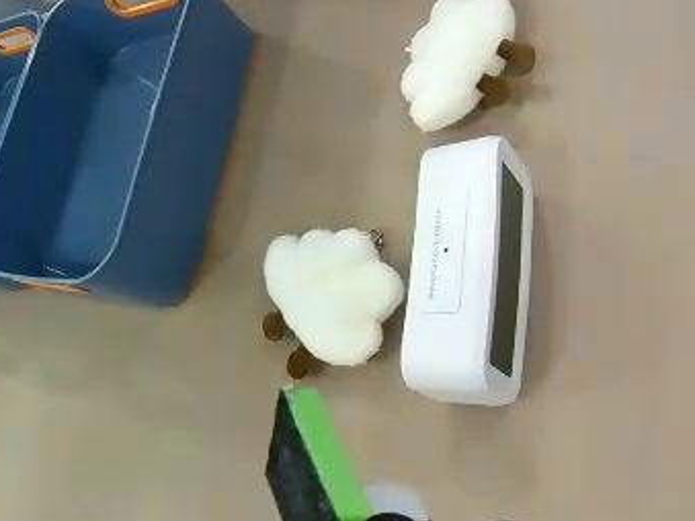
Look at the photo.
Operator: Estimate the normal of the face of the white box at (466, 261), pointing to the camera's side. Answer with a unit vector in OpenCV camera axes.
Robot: (-0.47, -0.32, -0.82)
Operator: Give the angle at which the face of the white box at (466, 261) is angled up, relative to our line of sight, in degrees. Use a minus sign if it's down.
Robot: 19
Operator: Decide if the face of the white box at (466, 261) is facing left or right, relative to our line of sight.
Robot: left
